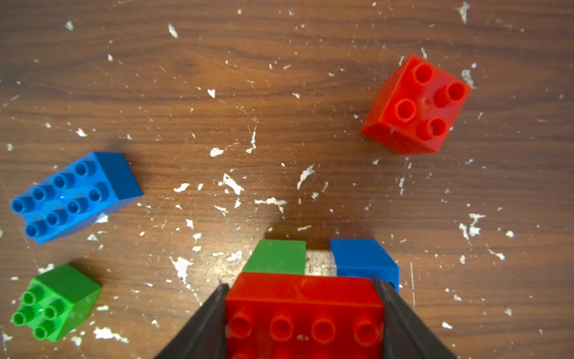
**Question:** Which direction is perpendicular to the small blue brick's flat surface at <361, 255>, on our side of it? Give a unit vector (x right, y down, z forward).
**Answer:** (-0.02, -0.99, -0.12)

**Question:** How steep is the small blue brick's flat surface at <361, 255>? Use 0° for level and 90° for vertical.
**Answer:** 88°.

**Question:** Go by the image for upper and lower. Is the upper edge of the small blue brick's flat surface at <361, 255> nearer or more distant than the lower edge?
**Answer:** More distant.

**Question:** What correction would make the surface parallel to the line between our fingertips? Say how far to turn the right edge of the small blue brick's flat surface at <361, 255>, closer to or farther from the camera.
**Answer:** Turn it 1° farther from the camera.

